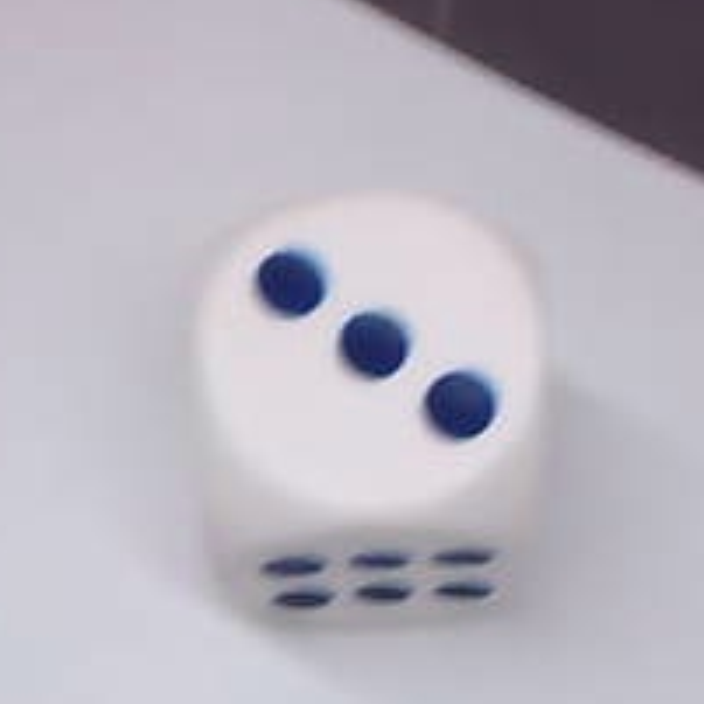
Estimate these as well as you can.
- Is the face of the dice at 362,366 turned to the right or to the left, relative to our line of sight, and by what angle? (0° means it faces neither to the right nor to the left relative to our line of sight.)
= 2 degrees to the left
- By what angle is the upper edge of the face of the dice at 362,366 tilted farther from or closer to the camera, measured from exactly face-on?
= 24 degrees farther from the camera
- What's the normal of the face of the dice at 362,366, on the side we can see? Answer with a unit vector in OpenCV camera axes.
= (-0.04, -0.41, -0.91)
